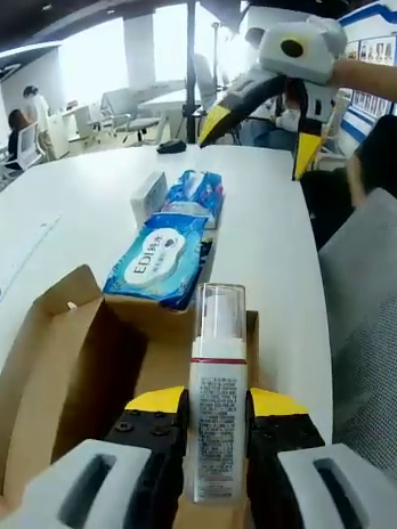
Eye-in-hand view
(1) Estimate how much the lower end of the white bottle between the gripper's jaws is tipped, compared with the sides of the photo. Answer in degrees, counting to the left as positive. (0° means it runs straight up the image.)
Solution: 3
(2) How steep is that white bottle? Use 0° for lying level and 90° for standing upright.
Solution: 12 degrees
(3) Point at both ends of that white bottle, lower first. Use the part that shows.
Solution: [212, 504] and [223, 285]
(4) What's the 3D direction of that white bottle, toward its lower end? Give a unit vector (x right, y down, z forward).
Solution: x=-0.09, y=0.86, z=-0.51
